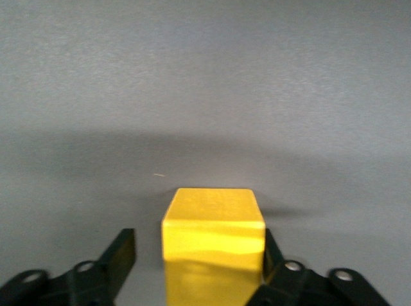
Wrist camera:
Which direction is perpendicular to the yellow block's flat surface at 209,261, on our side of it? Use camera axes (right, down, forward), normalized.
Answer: x=-0.01, y=0.15, z=-0.99
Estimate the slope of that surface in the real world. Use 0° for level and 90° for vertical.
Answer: 1 degree.
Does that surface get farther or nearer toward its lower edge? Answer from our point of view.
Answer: Farther.
